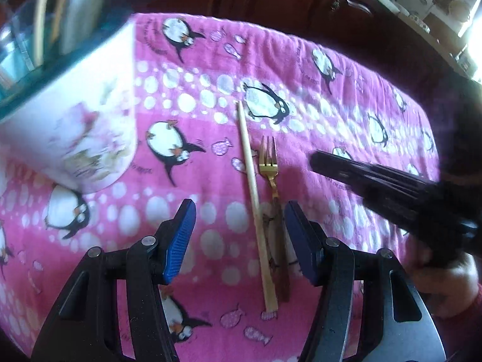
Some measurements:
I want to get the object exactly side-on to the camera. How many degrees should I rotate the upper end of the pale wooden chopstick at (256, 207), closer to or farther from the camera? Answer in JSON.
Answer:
{"turn": "closer", "degrees": 17}
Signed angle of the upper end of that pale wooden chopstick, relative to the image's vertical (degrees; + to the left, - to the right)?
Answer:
9
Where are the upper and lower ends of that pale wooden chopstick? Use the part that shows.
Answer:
(238, 101) and (271, 311)
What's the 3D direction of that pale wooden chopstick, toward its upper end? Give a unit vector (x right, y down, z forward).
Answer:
x=-0.13, y=-0.93, z=0.35
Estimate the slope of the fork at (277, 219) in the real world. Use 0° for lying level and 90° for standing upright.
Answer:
0 degrees.
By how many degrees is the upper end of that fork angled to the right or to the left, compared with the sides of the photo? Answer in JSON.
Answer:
{"direction": "left", "degrees": 7}
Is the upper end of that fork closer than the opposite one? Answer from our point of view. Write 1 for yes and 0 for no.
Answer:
0
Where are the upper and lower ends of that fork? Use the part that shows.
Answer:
(264, 135) and (286, 302)
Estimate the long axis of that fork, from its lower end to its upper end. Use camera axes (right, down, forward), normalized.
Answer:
x=-0.08, y=-0.93, z=0.36
